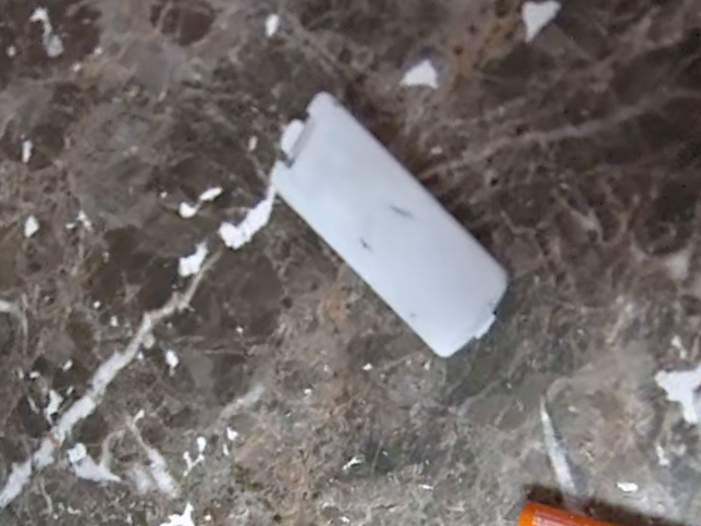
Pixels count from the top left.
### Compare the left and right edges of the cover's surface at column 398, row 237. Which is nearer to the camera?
Right

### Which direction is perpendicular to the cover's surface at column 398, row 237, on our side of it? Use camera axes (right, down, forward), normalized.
x=-0.38, y=0.11, z=-0.92

